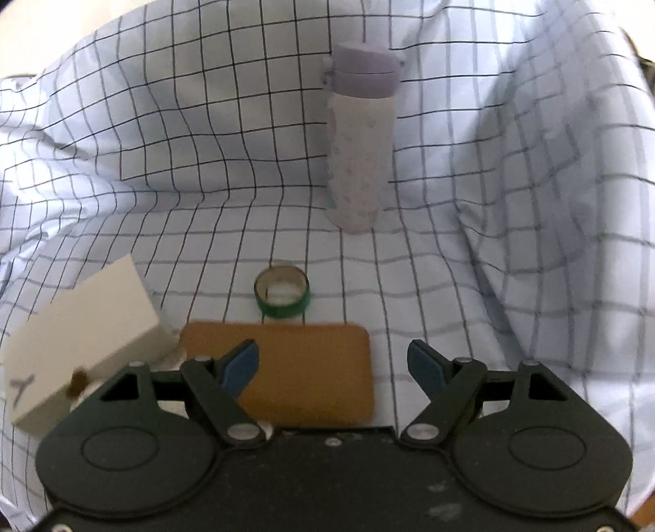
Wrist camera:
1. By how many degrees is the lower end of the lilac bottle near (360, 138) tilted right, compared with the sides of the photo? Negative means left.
-2
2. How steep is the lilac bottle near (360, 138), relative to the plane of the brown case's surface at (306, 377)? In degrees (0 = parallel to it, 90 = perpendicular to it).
88 degrees
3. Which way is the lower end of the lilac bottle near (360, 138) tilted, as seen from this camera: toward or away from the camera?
away
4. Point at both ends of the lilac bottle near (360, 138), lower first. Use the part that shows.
(355, 234) and (363, 43)
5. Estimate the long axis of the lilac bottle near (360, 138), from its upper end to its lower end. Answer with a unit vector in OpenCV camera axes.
[0.03, 0.66, 0.75]
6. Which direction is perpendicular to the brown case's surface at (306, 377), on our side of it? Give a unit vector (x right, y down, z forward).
[0.00, -0.67, -0.74]
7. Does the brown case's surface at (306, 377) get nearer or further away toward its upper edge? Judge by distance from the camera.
further away
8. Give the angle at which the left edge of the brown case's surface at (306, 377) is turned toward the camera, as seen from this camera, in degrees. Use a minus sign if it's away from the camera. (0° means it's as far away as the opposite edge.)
-4
